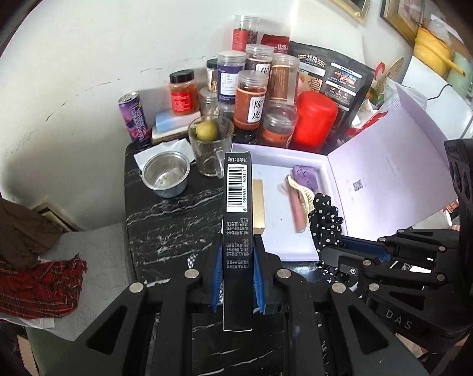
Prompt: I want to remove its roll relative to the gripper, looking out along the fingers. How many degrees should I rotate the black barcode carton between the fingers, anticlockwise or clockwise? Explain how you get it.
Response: Ends: upper (238,152); lower (238,331)
Axis, lower to upper (right, down, forward): [0.00, -0.97, 0.23]
Fingers: [-0.01, -0.25, 0.97]
Result: 0 deg

